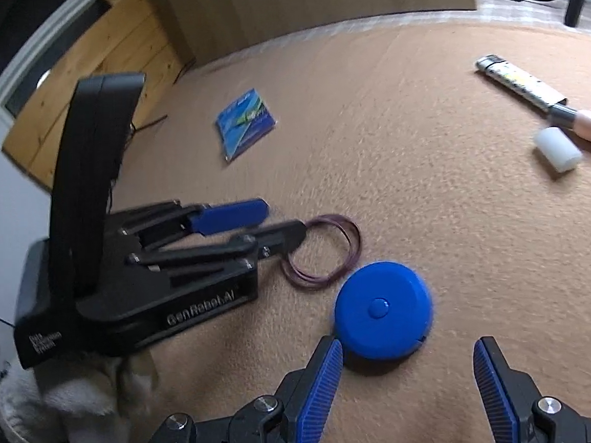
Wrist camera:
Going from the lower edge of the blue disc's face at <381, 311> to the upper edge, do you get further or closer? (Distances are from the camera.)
further
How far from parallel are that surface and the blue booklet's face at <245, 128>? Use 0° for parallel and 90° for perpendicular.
2°
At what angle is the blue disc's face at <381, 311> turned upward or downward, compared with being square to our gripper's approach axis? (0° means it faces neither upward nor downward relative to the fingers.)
35° upward
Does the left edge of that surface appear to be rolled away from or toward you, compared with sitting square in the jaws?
away from me
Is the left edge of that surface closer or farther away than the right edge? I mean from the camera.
farther away
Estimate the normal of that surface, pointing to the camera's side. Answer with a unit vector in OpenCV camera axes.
(-0.51, -0.44, -0.74)
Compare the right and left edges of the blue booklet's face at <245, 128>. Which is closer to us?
the right edge
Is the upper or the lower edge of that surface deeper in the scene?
the upper edge
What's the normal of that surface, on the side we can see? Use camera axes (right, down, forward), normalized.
(-0.51, -0.47, -0.72)
